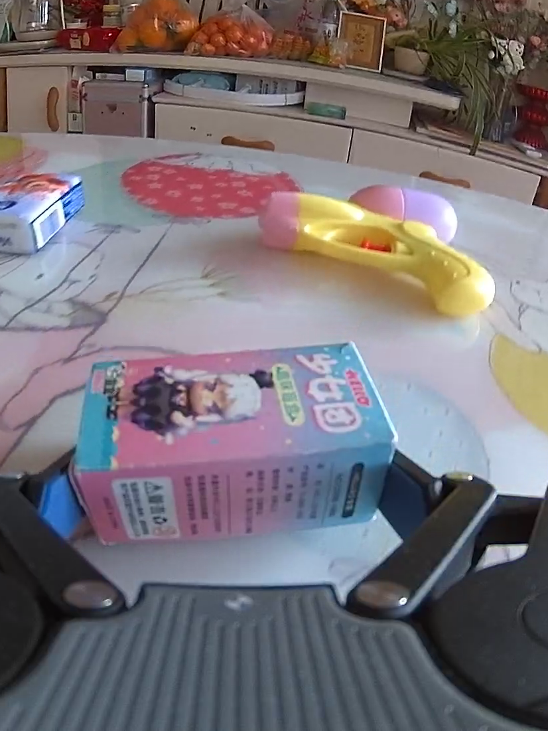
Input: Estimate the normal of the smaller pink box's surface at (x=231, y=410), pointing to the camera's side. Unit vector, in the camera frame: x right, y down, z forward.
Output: (0.02, -0.71, -0.70)
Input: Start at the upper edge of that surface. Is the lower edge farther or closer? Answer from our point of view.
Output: Closer.
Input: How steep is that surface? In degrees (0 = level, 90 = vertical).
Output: 7°.
